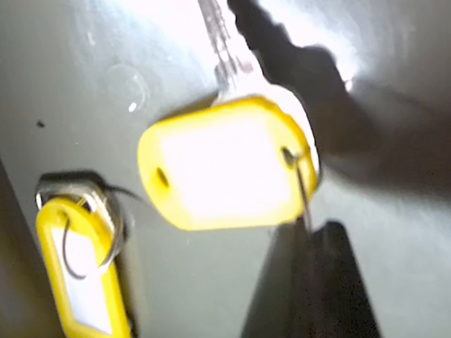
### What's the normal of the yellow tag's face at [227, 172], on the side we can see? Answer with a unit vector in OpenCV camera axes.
(-0.49, 0.54, -0.69)

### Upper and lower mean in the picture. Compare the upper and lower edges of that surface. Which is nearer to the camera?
Upper

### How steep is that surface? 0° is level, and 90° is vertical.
3°

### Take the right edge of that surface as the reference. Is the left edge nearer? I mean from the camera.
Nope

